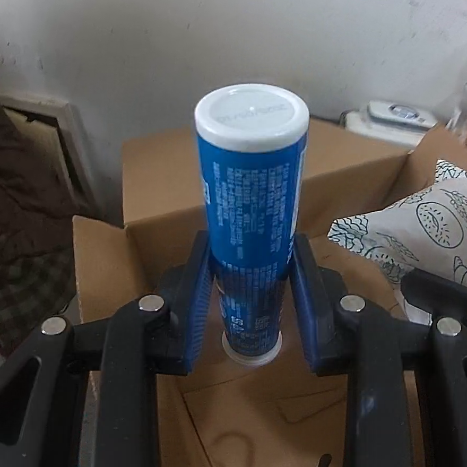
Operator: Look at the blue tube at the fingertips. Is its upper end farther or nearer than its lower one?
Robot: Nearer
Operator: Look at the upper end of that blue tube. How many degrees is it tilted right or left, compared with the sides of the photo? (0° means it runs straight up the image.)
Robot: 0°
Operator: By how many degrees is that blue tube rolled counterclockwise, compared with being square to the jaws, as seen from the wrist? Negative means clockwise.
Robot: 1
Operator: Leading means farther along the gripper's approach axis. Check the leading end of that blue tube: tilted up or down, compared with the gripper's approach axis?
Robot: Down
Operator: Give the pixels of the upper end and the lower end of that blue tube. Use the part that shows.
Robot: column 250, row 83 and column 249, row 366
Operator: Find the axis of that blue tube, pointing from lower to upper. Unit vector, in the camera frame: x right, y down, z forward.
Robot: [-0.03, -0.68, -0.73]
